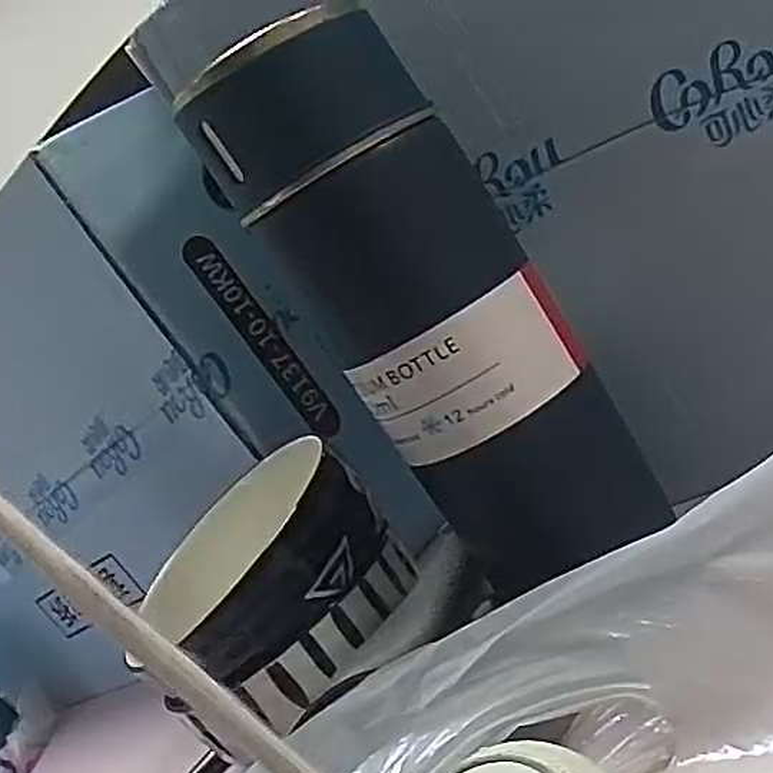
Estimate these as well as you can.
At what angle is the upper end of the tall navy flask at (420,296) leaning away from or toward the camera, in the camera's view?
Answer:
toward the camera by 6 degrees
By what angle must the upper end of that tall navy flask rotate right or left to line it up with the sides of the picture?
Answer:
turn it right by 31 degrees
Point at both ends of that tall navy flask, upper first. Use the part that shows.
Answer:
(257,32) and (582,574)
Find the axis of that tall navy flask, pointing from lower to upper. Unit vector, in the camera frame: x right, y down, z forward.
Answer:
x=-0.52, y=-0.84, z=-0.16
